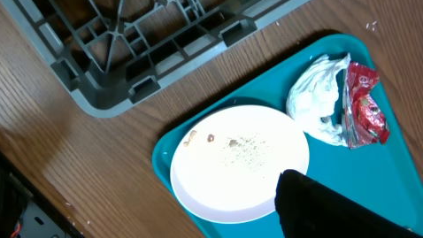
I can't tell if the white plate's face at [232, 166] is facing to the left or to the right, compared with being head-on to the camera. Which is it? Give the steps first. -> Normal (right, down, forward): [0.25, 0.43, -0.87]
Result: right
